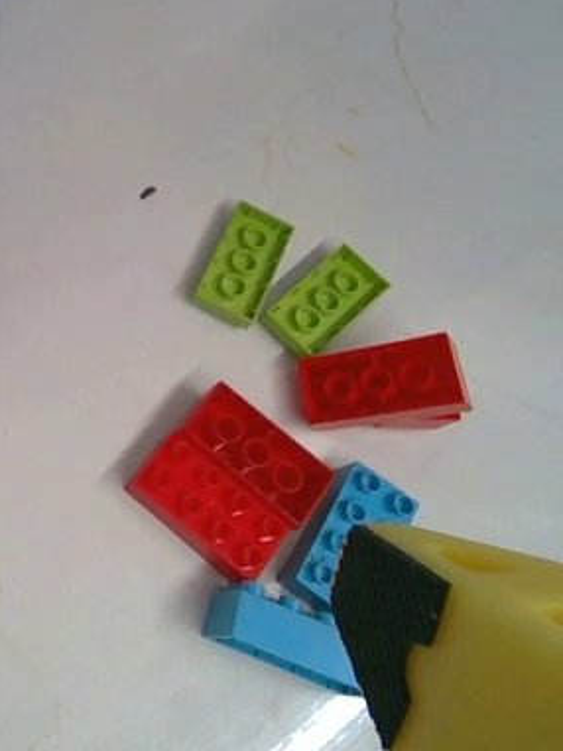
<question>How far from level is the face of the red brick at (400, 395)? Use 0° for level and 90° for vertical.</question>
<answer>44 deg</answer>
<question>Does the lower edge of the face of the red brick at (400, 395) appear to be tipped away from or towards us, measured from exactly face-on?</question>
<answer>towards</answer>
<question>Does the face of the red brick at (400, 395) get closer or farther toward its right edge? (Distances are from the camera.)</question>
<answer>closer</answer>
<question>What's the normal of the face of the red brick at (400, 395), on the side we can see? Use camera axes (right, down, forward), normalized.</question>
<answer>x=-0.31, y=-0.19, z=-0.93</answer>
